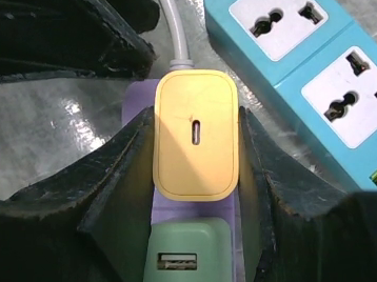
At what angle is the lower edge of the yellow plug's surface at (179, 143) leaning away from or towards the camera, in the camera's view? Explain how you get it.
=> Normal (right, down, forward): [-0.10, -0.14, -0.99]
Result: towards the camera by 8°
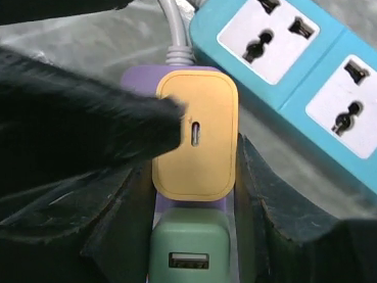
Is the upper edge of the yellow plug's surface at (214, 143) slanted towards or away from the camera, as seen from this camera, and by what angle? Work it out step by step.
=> Normal (right, down, forward): [-0.06, 0.00, -1.00]
Result: 0°
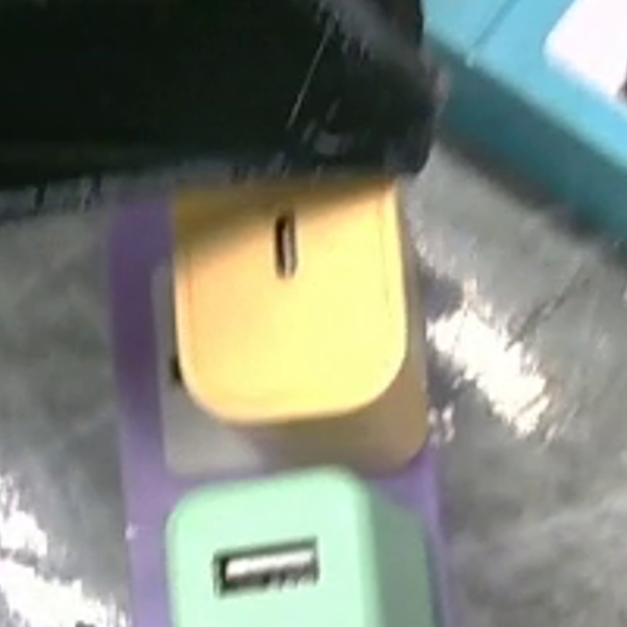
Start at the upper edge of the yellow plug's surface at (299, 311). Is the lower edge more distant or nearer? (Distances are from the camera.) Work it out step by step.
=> Normal (right, down, forward): [-0.24, -0.18, -0.96]
Result: nearer
